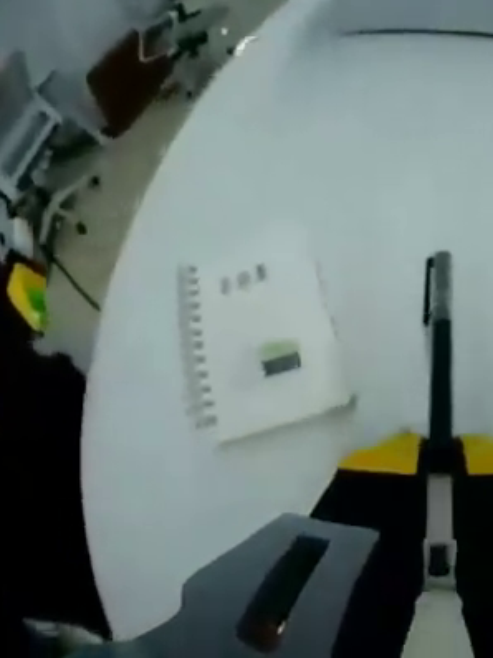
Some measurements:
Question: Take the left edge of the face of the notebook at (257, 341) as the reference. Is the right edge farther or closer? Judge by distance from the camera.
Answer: closer

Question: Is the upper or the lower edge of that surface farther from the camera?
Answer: upper

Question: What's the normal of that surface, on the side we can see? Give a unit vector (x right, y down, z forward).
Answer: x=-0.40, y=-0.34, z=-0.85

